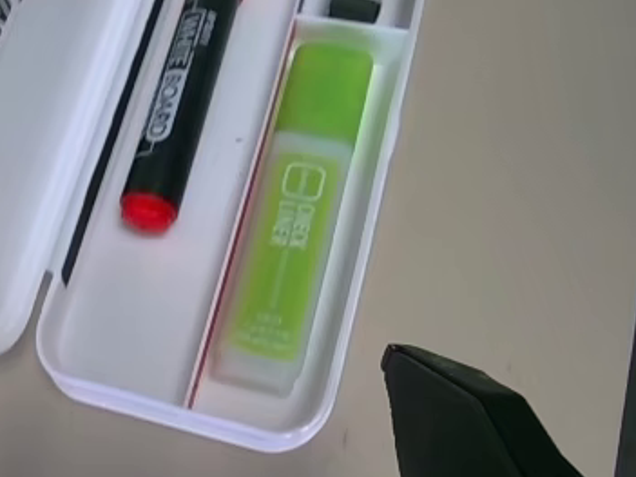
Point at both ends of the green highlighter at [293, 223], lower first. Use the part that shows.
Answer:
[248, 387] and [342, 45]
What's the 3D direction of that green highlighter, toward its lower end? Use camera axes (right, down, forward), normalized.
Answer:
x=-0.22, y=0.88, z=-0.42
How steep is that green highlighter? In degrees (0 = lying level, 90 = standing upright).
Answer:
0 degrees.
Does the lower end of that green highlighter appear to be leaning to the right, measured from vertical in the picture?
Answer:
No.
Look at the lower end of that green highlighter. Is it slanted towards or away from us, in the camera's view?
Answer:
Towards.
